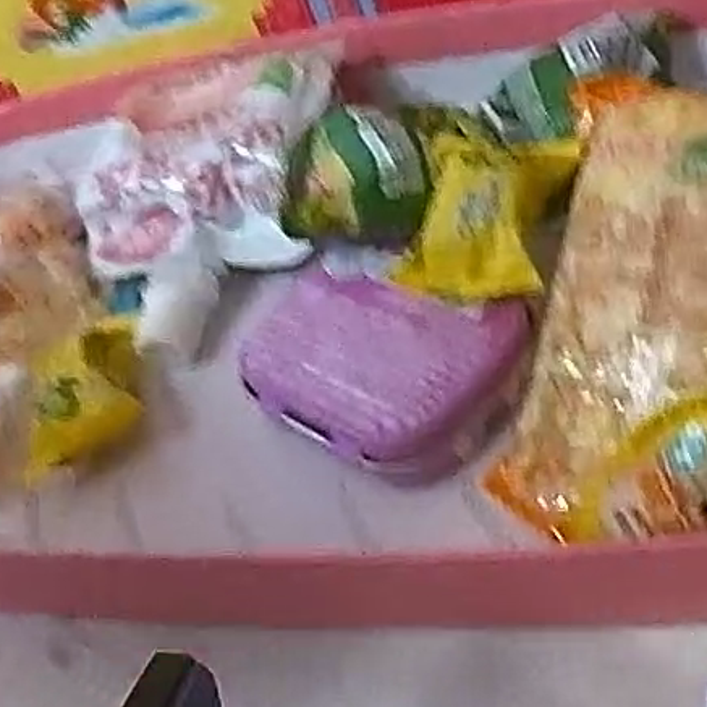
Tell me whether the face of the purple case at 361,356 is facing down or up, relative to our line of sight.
up

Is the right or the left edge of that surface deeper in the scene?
the left edge

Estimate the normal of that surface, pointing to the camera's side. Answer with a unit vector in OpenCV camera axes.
(-0.35, -0.62, -0.70)

